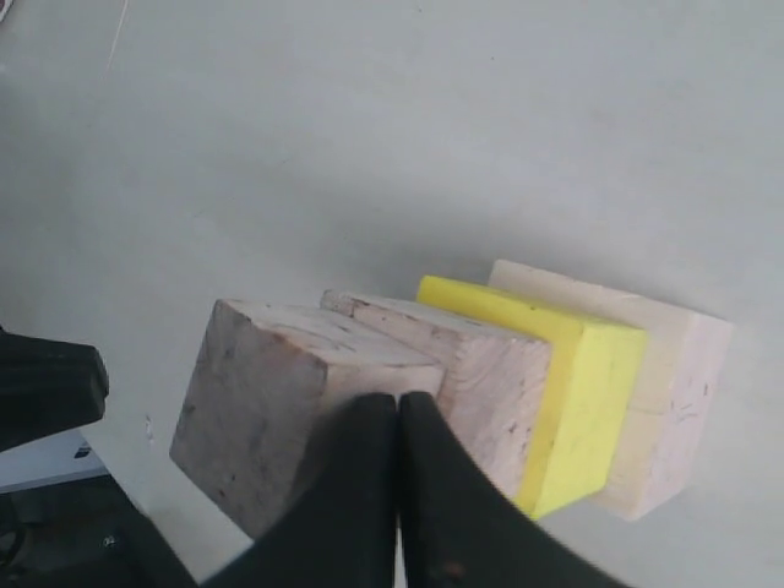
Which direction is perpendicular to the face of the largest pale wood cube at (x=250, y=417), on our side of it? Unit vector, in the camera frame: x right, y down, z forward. [-0.66, -0.09, -0.75]
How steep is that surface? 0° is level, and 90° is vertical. 2°
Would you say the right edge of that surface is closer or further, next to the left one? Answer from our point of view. Closer
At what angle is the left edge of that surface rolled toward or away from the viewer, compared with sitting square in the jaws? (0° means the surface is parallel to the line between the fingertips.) Away by 42°
